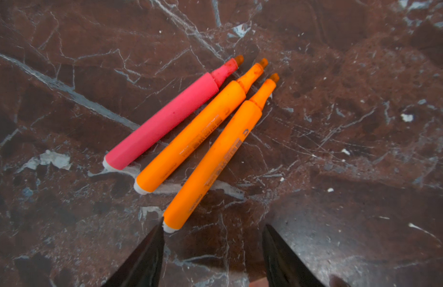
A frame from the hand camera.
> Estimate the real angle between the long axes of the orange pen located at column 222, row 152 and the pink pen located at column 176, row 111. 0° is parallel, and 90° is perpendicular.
16 degrees
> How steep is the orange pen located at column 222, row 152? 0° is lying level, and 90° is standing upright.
1 degree
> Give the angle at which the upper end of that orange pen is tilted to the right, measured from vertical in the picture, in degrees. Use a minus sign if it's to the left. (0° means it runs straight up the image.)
36
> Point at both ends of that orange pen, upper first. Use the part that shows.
column 278, row 75 and column 165, row 231
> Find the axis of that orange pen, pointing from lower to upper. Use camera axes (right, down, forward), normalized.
(0.61, -0.79, 0.03)
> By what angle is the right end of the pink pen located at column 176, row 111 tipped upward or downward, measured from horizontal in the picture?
up by 40 degrees
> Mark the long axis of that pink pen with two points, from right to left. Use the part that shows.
column 242, row 56 and column 106, row 169
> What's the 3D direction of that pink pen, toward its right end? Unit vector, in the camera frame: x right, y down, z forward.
(0.80, -0.60, -0.03)
